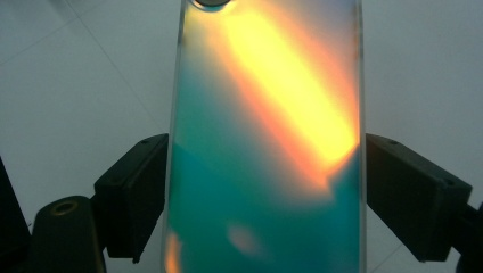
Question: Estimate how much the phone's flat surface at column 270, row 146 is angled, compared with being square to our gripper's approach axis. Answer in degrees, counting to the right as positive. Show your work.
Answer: Normal (right, down, forward): (-0.02, -0.09, -1.00)
Fingers: (-0.01, -0.31, 0.95)
Result: -2

